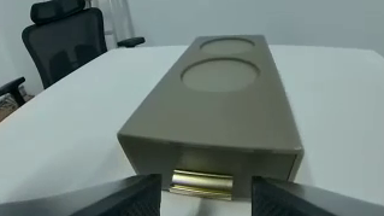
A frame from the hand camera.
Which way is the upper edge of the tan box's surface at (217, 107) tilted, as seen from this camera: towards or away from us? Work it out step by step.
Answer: Normal (right, down, forward): (-0.14, -0.80, -0.58)
Result: away
